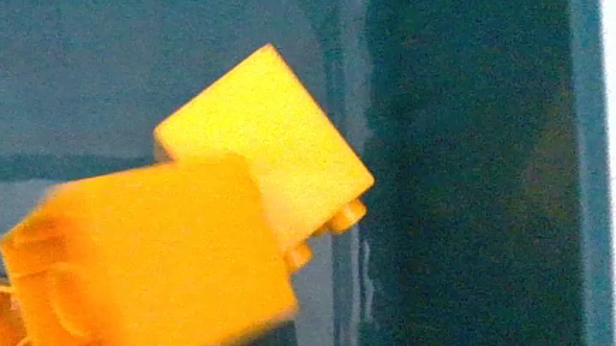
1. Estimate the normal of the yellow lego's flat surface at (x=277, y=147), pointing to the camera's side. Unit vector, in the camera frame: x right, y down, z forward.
x=0.25, y=-0.15, z=-0.96
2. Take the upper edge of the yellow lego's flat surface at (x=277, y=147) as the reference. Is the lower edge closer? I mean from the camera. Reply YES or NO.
YES
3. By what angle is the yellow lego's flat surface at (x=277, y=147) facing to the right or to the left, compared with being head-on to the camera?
12° right
